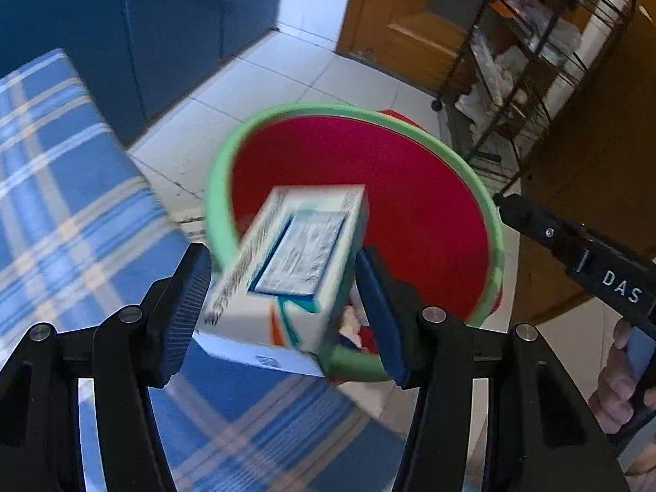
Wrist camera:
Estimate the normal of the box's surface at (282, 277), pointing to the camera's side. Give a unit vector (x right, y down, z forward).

(-0.11, -0.63, -0.77)

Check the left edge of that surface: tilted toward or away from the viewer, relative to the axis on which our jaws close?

Away

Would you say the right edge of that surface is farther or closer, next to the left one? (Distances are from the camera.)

Closer

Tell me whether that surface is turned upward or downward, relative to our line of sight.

Up

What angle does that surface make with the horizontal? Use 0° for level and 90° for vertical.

24 degrees

